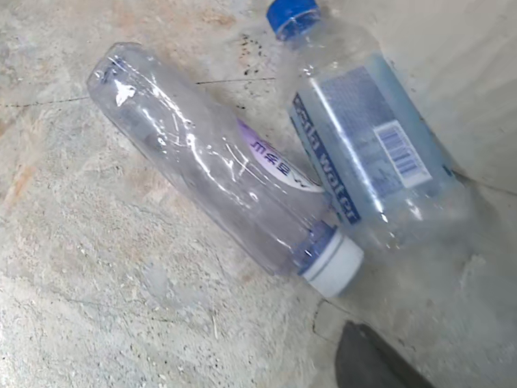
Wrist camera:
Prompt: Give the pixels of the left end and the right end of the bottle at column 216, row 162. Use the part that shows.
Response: column 103, row 56 and column 347, row 284

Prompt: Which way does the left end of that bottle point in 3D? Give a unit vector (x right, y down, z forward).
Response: (-0.75, -0.66, 0.07)

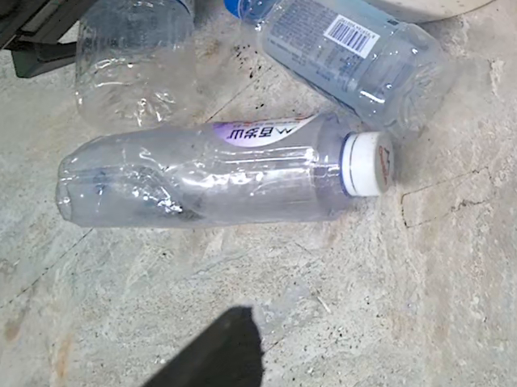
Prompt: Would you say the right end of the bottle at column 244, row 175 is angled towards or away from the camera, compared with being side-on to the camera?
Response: towards

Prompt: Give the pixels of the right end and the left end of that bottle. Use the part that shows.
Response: column 393, row 165 and column 56, row 189

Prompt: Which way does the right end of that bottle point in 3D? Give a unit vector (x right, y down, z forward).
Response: (0.86, -0.01, -0.51)

